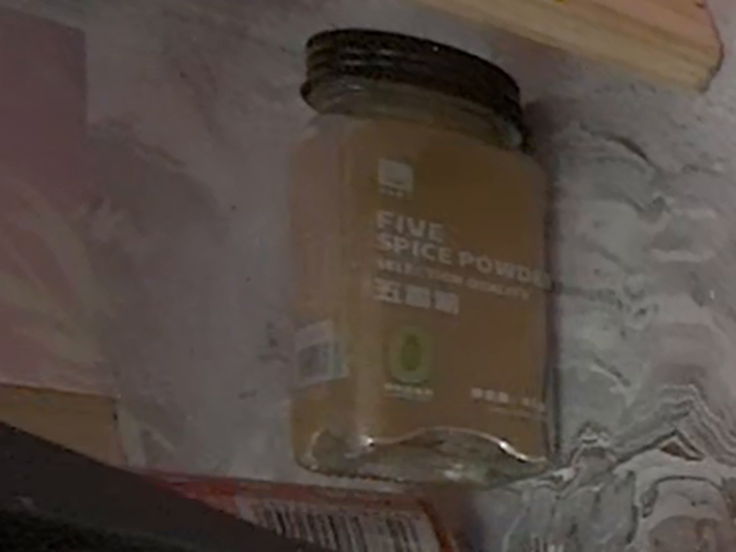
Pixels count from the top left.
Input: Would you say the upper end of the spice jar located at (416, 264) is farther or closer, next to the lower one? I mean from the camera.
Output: farther
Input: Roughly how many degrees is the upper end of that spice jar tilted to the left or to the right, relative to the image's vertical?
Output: 0°
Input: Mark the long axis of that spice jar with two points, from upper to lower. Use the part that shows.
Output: (415, 37) and (417, 482)
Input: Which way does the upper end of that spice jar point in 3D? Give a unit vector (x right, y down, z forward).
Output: [0.08, -0.96, 0.26]
